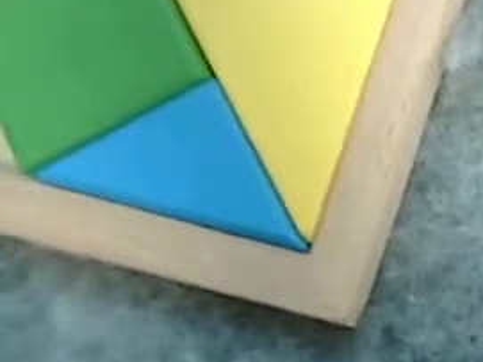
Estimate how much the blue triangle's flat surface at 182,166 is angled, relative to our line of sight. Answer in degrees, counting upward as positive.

19

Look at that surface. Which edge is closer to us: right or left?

right

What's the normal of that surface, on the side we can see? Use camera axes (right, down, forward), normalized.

x=-0.37, y=-0.29, z=-0.89

